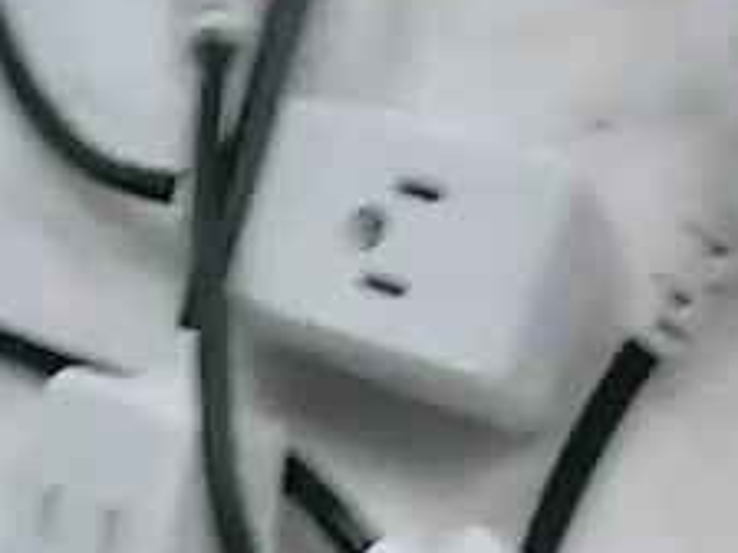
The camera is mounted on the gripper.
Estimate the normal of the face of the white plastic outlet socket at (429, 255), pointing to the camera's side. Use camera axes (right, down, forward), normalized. [-0.38, -0.27, -0.89]
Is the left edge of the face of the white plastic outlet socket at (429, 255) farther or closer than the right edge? farther
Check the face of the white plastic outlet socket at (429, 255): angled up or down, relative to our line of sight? up
